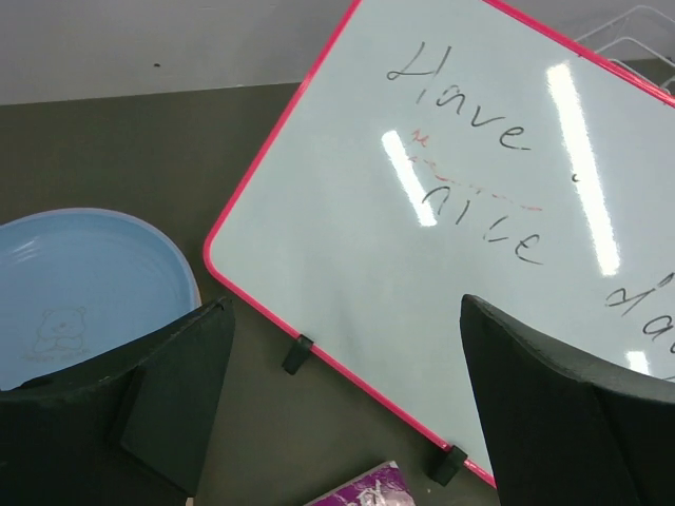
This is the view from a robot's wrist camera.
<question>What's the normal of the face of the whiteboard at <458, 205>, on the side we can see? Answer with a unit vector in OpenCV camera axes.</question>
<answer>[-0.21, 0.03, -0.98]</answer>
